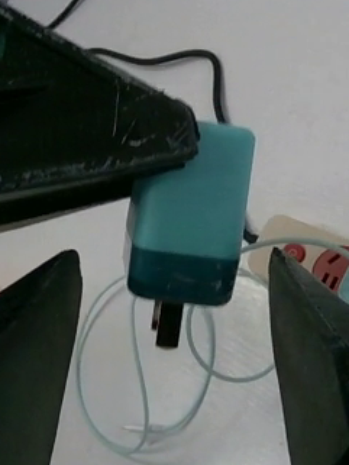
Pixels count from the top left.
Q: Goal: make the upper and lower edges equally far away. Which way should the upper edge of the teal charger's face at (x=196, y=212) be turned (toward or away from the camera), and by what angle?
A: Turn it away from the camera by 4 degrees
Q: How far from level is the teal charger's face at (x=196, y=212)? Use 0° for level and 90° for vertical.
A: 47 degrees
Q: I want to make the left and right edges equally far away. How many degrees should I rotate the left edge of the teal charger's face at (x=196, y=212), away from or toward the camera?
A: Turn it away from the camera by 5 degrees
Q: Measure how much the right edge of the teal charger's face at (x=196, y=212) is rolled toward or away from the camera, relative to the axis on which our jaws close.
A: Away by 6 degrees
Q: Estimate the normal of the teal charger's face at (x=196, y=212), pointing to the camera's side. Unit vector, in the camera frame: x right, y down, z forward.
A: [0.06, 0.11, -0.99]
